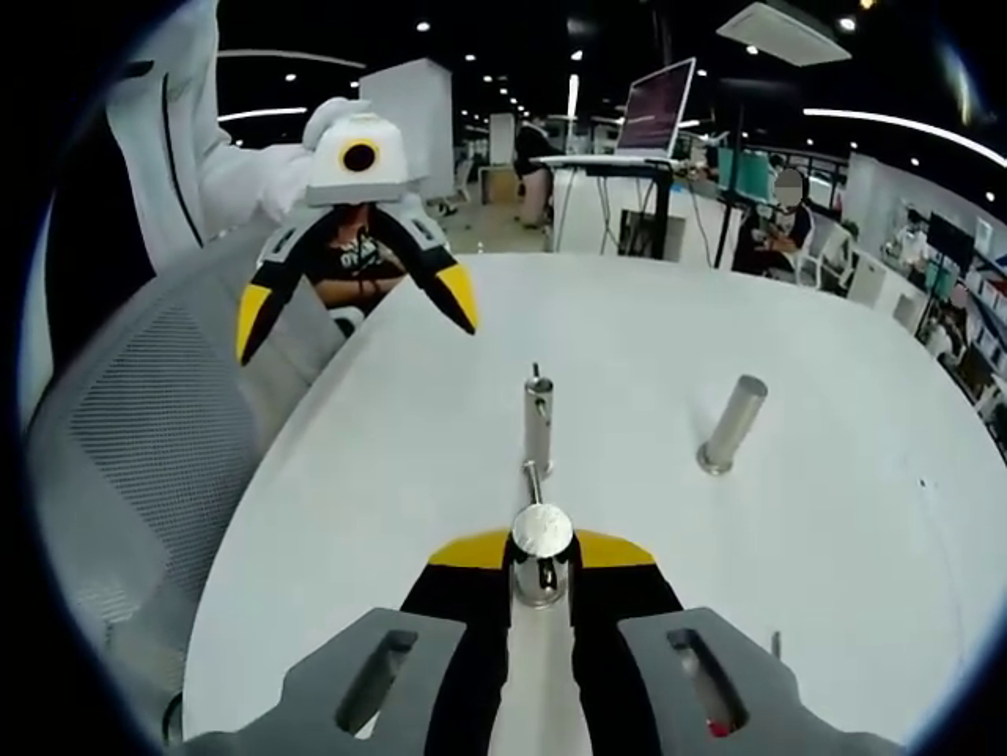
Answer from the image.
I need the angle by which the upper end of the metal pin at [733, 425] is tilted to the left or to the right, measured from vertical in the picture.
to the right by 29°
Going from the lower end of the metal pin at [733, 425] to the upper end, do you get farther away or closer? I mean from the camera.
closer
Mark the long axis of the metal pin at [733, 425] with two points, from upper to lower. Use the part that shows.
[757, 378] and [706, 471]
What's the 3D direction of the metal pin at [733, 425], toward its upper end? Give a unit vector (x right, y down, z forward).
x=-0.02, y=-0.79, z=-0.61
